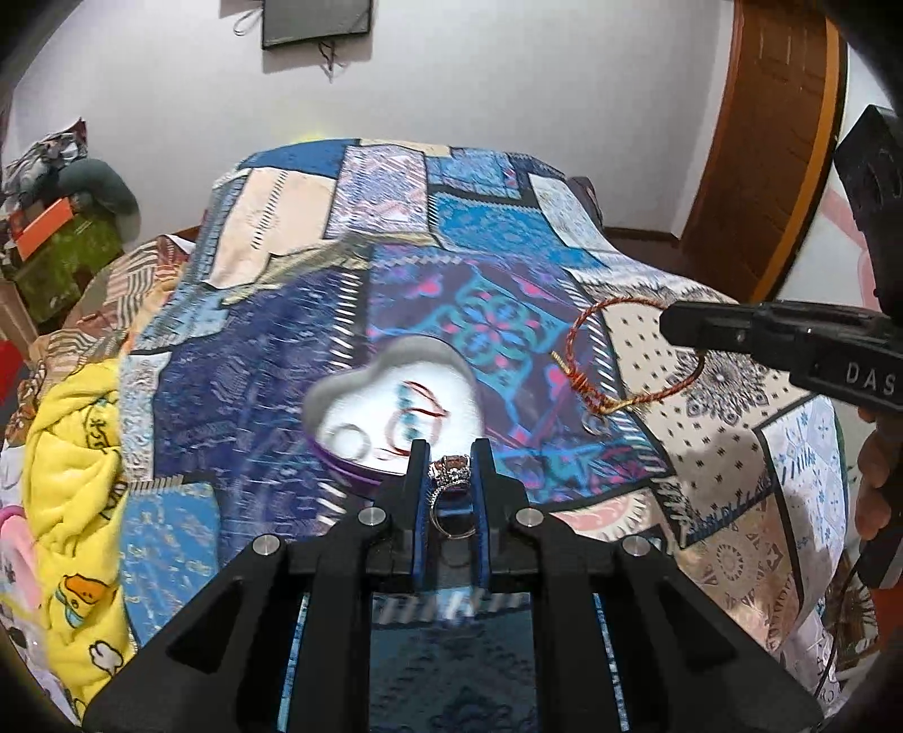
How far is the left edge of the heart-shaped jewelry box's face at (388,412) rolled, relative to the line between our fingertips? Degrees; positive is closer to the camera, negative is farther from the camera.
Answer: 3
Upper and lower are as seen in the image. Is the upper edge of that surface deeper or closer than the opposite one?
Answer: Deeper.
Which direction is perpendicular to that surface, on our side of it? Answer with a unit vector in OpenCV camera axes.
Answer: (0.07, -0.68, -0.73)
